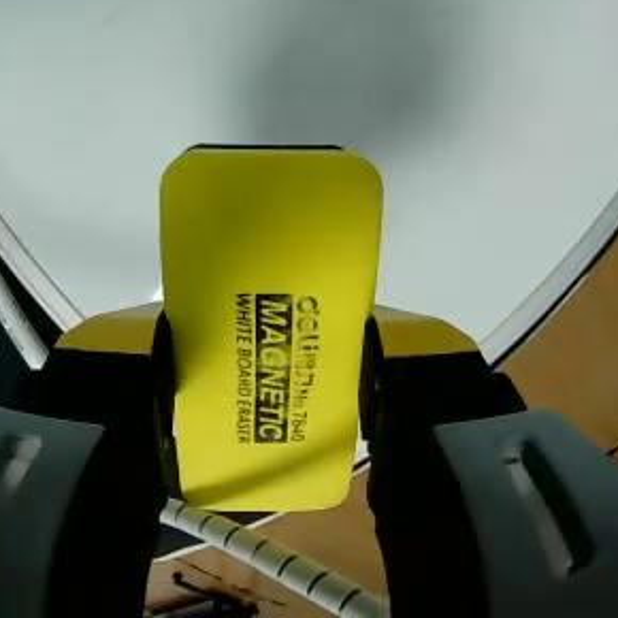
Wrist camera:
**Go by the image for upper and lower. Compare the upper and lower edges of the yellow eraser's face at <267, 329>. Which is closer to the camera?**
The upper edge

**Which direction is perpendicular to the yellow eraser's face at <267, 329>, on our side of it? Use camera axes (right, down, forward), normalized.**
[0.11, 0.36, -0.93]

